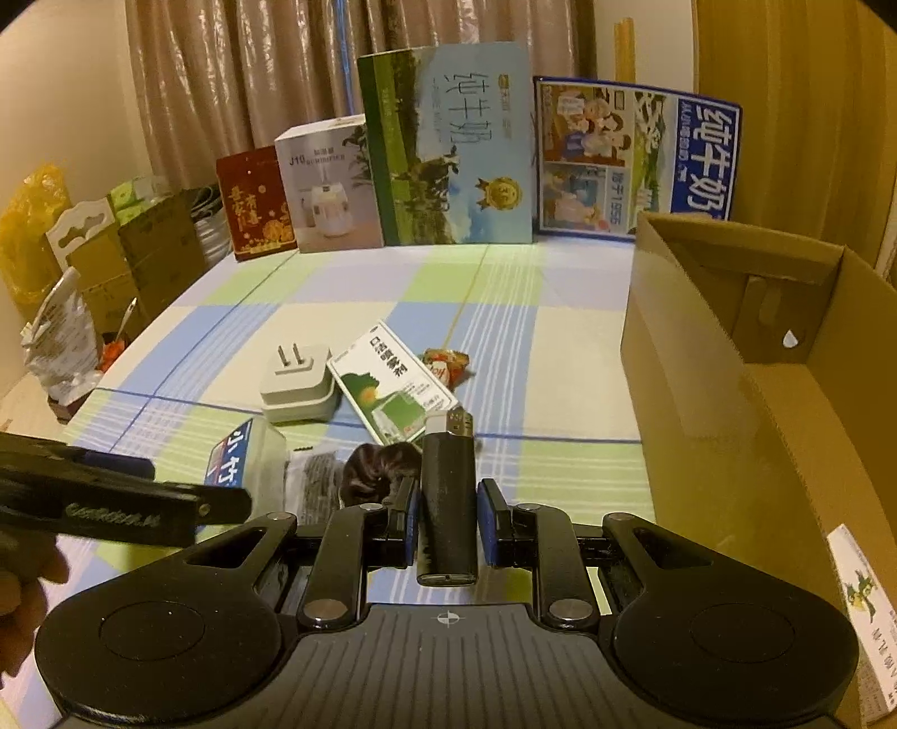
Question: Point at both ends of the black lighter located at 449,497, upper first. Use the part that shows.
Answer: 449,407 and 449,586

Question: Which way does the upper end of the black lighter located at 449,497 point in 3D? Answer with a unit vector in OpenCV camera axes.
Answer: (0.00, -0.81, 0.58)

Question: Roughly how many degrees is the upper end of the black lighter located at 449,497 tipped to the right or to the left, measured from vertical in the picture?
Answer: 0 deg

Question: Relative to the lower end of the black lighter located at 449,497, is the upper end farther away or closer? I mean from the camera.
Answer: Farther away

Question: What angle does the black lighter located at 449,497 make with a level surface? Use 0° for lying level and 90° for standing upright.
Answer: 16 deg

